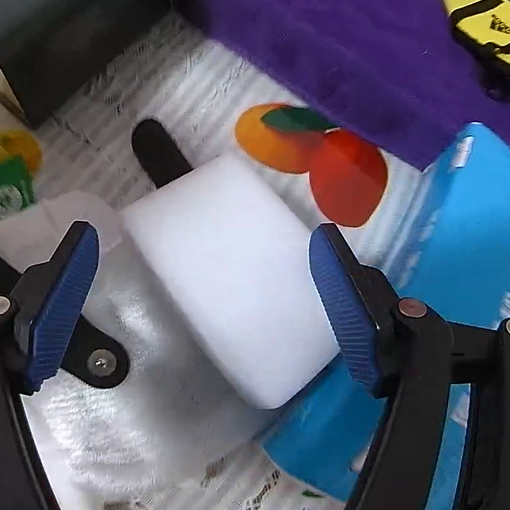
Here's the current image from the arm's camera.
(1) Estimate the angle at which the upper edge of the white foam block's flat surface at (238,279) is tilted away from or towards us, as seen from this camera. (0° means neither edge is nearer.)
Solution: 13° away from us
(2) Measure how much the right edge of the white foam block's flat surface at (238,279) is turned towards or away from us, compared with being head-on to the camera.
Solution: 7° away from us
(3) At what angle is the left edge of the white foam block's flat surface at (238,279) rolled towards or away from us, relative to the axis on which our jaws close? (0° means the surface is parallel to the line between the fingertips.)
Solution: 2° towards us
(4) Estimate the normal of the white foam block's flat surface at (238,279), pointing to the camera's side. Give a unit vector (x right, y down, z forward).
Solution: (0.16, -0.28, -0.95)
